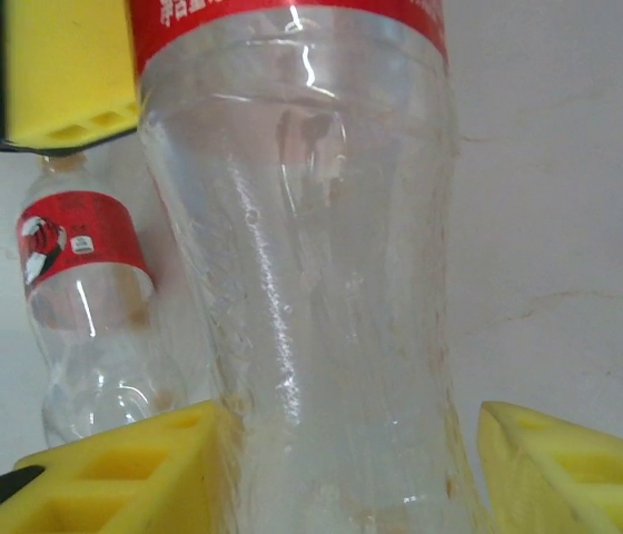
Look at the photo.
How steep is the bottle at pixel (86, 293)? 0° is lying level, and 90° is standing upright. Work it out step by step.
Ends: upper (58, 155); lower (115, 427)
Axis, lower to upper (right, down, forward): x=-0.36, y=-0.85, z=0.39
Up: x=-0.42, y=-0.33, z=-0.85
Result: 6°

